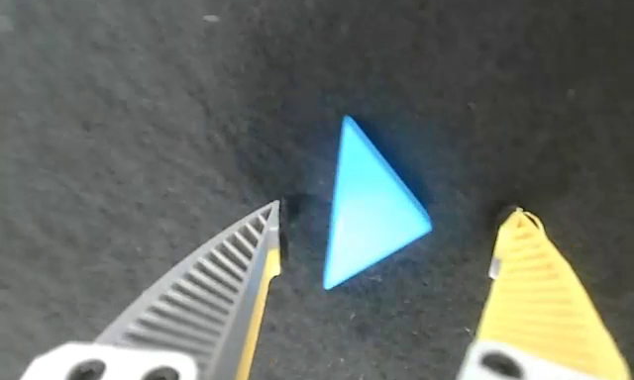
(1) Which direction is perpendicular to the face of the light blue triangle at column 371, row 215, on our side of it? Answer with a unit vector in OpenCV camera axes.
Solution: (-0.07, 0.42, -0.90)
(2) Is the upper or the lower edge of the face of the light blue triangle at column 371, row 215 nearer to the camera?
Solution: upper
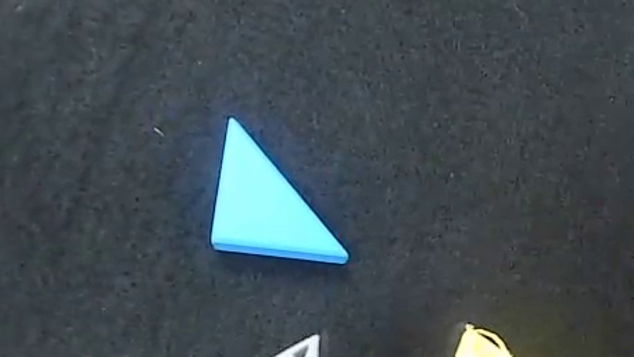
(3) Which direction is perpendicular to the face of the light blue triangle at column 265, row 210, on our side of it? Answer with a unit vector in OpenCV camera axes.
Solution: (0.04, -0.34, -0.94)
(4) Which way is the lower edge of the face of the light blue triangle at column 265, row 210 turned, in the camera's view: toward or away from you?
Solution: toward
